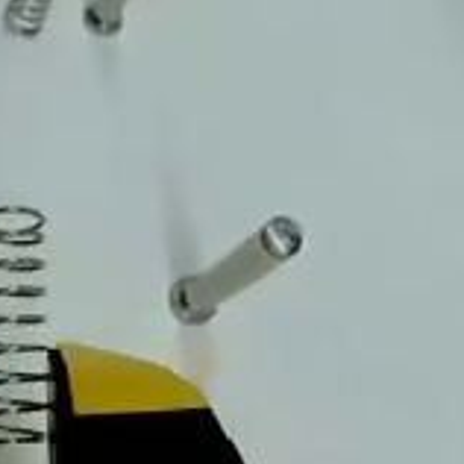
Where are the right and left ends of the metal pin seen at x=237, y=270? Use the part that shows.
x=297, y=224 and x=174, y=314
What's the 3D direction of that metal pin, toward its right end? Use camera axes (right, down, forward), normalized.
x=0.47, y=-0.40, z=-0.79
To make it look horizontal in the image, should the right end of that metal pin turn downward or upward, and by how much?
turn it 36 degrees downward
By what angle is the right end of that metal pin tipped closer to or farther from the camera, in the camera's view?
55 degrees closer to the camera
